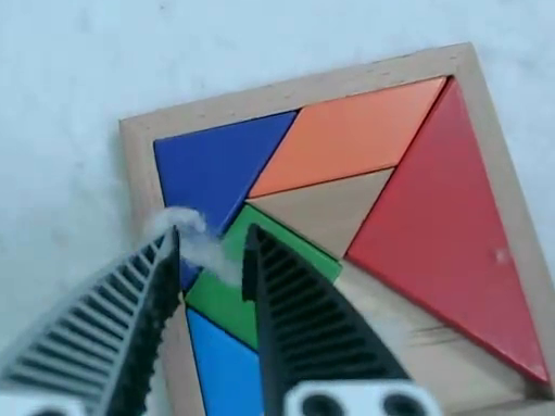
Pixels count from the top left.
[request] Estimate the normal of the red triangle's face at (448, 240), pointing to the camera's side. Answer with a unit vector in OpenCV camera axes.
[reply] [0.18, -0.02, -0.98]
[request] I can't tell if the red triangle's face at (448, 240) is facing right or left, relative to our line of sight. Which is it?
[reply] Right
